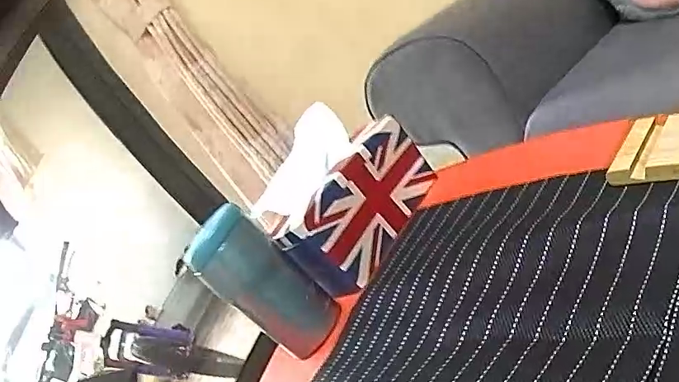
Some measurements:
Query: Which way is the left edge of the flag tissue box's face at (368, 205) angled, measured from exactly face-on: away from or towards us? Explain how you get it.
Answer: Normal (right, down, forward): x=0.56, y=-0.22, z=-0.80
Result: Towards.
